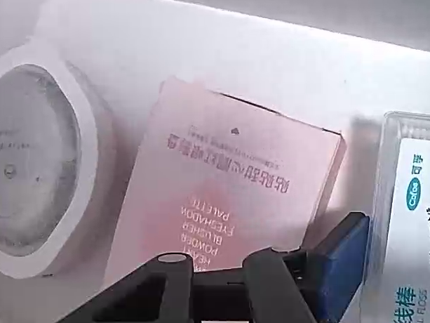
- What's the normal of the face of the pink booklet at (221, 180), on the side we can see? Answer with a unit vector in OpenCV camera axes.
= x=-0.39, y=-0.10, z=-0.92
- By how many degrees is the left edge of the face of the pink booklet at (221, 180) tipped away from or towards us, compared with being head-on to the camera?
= 22° away
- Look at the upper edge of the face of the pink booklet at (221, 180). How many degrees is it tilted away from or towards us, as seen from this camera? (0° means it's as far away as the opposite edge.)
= 4° away
